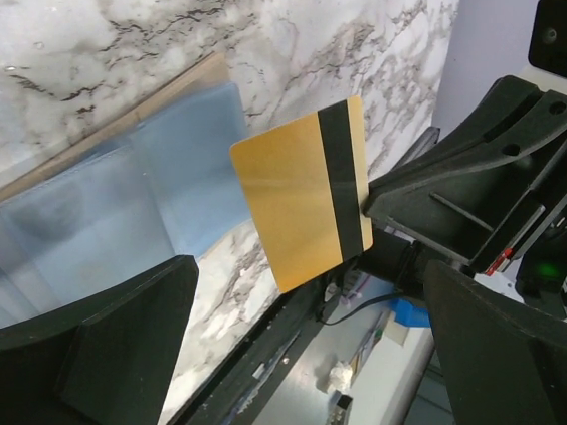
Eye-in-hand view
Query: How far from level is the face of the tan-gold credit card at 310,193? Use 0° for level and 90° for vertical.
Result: 32°
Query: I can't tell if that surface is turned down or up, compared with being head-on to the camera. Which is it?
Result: down
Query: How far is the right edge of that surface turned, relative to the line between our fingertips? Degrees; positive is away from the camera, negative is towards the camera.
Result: 28
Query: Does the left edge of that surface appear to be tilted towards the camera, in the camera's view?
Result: yep
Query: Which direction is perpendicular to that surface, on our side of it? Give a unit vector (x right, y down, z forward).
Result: x=0.40, y=0.52, z=-0.76
